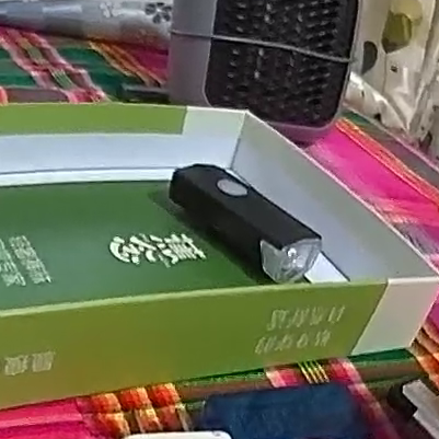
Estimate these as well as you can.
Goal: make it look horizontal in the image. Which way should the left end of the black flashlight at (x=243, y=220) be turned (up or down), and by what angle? turn it 38° down
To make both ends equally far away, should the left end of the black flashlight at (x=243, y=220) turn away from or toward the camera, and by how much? turn it 30° toward the camera
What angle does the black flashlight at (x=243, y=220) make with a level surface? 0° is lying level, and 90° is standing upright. 3°
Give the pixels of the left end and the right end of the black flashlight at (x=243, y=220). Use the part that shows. (x=175, y=170) and (x=309, y=274)
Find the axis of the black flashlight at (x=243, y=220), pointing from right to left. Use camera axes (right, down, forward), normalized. [-0.67, -0.53, 0.52]
